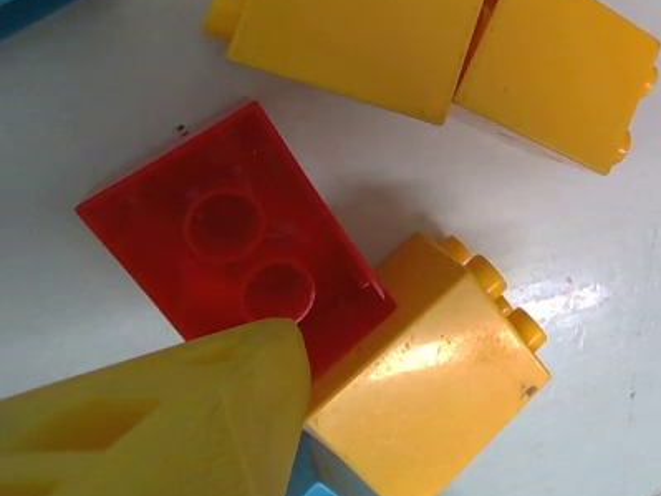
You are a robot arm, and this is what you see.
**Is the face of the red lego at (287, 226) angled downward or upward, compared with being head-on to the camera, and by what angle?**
13° down

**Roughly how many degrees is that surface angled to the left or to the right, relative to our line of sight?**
10° right

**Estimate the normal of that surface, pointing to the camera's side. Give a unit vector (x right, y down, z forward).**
(0.22, 0.25, -0.94)

